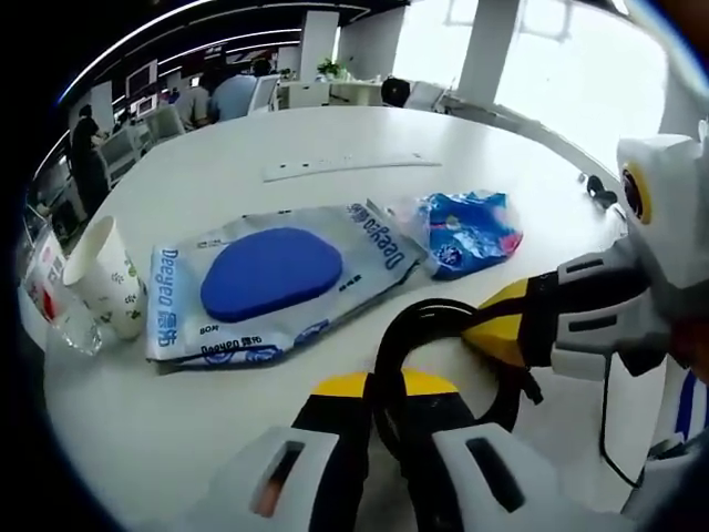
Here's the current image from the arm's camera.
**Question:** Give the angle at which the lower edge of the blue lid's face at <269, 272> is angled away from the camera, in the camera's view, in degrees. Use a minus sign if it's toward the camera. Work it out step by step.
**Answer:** Normal (right, down, forward): [0.10, -0.64, -0.76]
Result: -39

